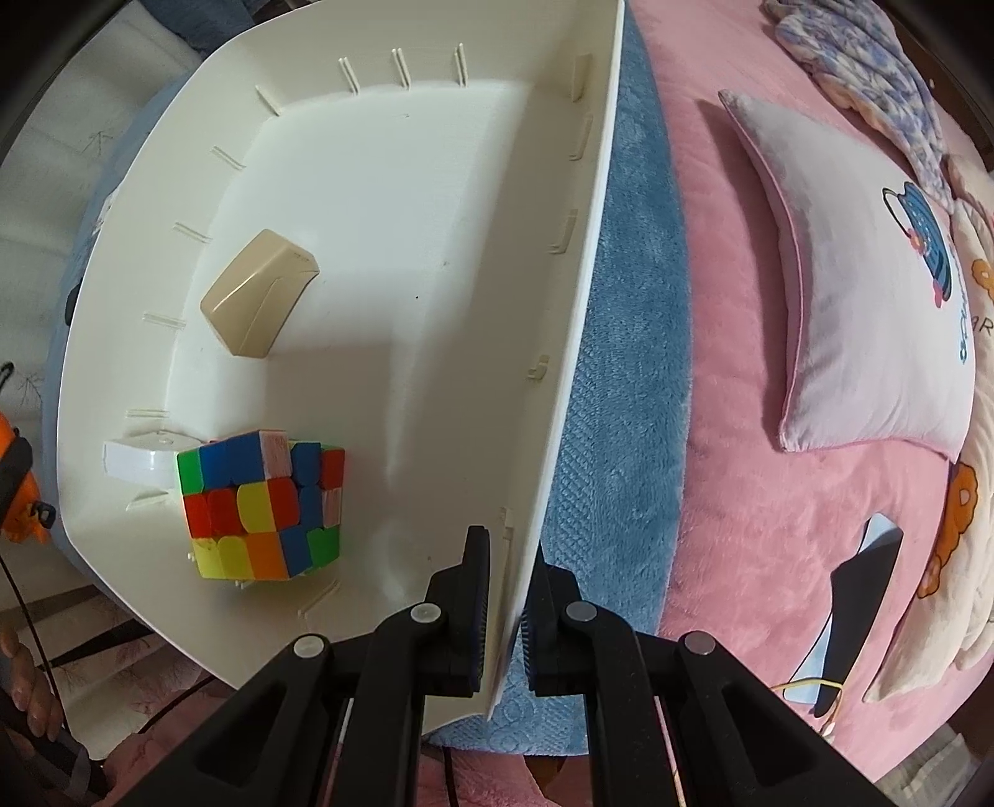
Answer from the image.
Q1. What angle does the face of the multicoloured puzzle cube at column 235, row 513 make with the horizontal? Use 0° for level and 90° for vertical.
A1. 1°

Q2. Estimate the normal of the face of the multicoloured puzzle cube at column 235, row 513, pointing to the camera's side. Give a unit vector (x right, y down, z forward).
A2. x=-0.06, y=-0.07, z=-1.00

